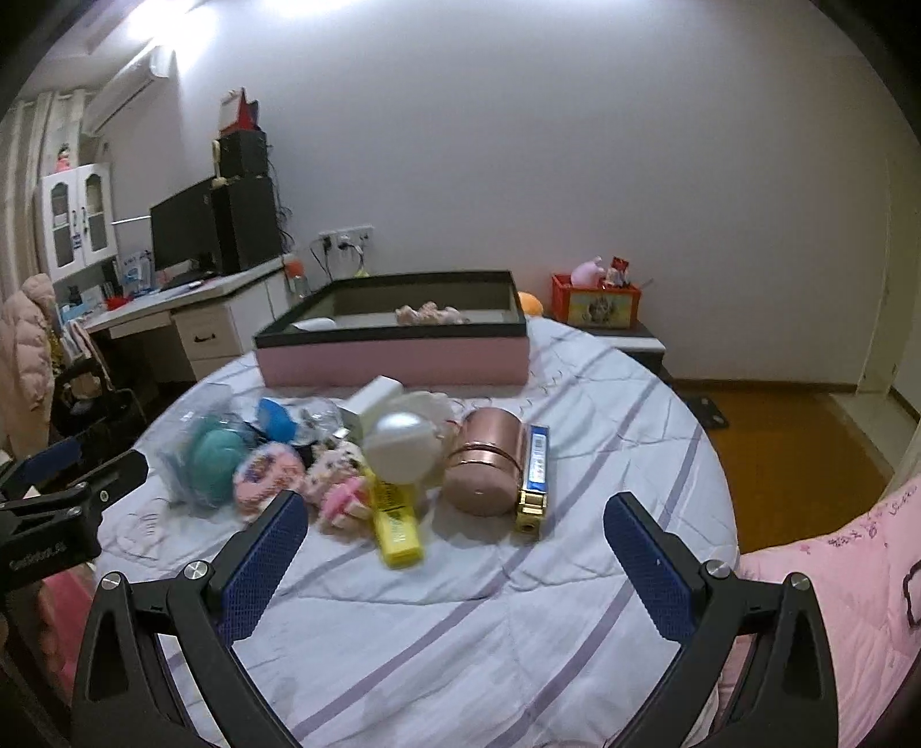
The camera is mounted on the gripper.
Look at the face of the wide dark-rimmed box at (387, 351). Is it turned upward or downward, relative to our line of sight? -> Down
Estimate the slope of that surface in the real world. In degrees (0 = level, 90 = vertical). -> 87°
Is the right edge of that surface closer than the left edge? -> Yes
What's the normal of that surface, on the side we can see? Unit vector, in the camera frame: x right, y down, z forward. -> (-0.07, 0.41, -0.91)
